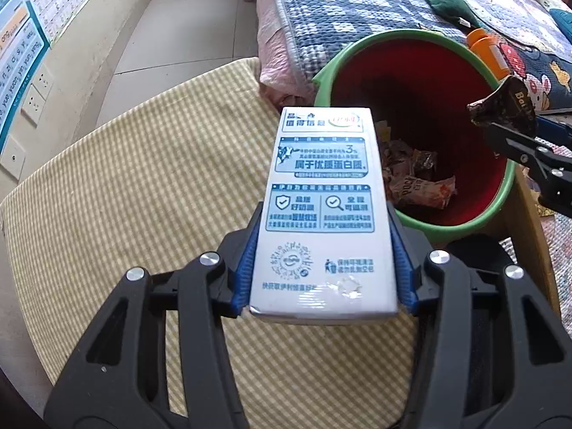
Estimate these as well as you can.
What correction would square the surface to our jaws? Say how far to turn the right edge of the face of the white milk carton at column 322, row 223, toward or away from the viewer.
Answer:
0°
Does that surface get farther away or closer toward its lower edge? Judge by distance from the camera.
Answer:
closer
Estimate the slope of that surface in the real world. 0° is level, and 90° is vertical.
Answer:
16°
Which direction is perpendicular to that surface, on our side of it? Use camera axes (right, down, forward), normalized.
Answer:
(-0.11, -0.48, -0.87)
